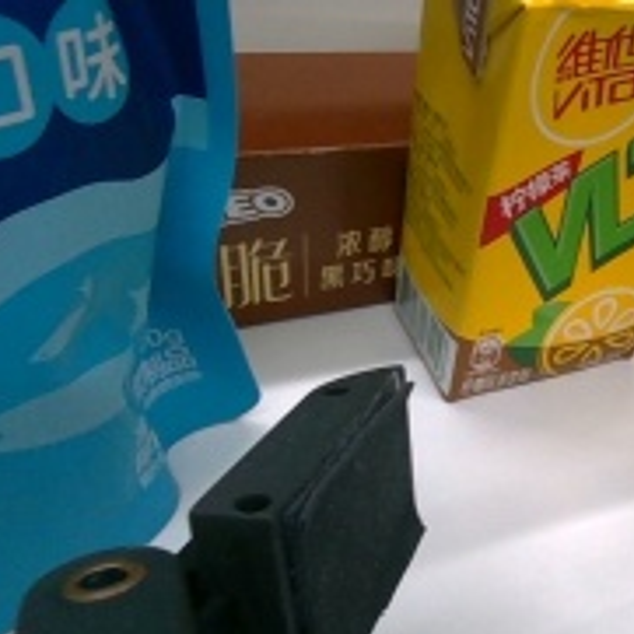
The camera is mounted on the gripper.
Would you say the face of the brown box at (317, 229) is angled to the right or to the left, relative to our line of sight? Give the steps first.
Normal (right, down, forward): x=0.29, y=0.63, z=-0.72
Result: right
